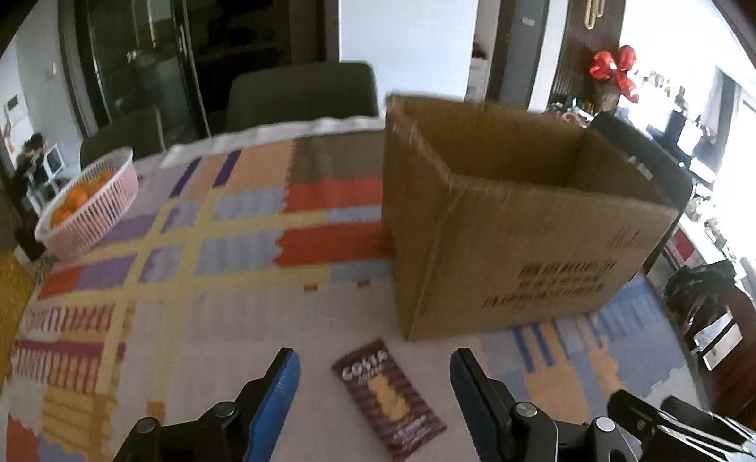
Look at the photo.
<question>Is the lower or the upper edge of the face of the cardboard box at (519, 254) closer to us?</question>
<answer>The upper edge.</answer>
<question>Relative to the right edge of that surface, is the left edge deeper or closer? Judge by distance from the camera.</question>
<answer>Closer.</answer>
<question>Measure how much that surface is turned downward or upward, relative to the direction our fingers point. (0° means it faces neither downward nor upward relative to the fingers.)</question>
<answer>Downward by 37 deg.</answer>
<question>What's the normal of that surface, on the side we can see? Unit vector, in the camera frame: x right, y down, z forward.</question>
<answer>[0.10, 0.68, -0.73]</answer>
